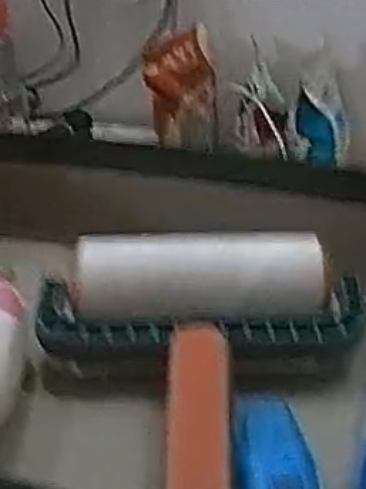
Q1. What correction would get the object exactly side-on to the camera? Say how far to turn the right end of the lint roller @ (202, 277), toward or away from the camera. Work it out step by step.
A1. Ends: right (332, 277); left (71, 278)
Axis, left to right (right, down, forward): x=1.00, y=-0.01, z=-0.05
Result: turn it 1° away from the camera

